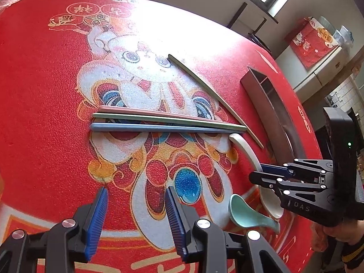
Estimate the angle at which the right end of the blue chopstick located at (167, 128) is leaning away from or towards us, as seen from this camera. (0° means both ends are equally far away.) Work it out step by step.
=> Ends: right (244, 132); left (89, 127)
Axis, left to right (right, down, forward): x=0.84, y=0.01, z=0.54
Result: 35° away
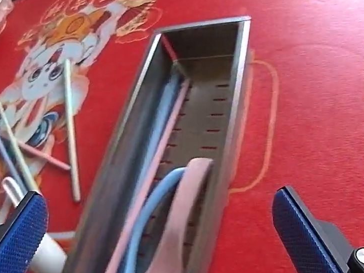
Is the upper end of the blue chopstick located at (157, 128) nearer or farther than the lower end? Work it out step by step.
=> Ends: upper (176, 70); lower (138, 186)
Axis, lower to upper (right, down, forward): x=0.23, y=-0.85, z=0.48
Result: farther
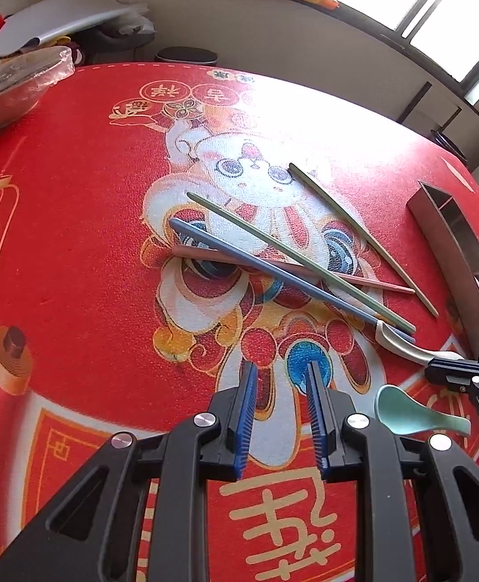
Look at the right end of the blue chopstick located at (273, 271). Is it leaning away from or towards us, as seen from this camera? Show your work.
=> Ends: right (377, 323); left (168, 221)
Axis, left to right (right, down, forward): x=0.90, y=0.42, z=0.10
Result: away
